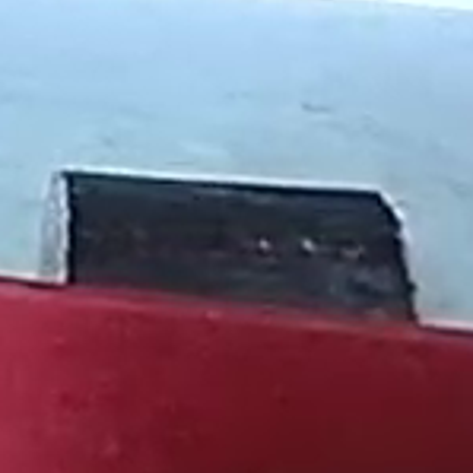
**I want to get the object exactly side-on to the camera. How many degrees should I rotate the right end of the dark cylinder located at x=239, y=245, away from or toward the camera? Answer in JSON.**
{"turn": "toward", "degrees": 7}

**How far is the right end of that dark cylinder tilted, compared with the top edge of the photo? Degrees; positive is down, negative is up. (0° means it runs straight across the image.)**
4

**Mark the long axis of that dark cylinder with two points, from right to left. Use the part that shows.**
x=421, y=260 and x=56, y=232

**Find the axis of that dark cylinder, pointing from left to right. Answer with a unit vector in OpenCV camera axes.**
(0.99, 0.07, 0.12)

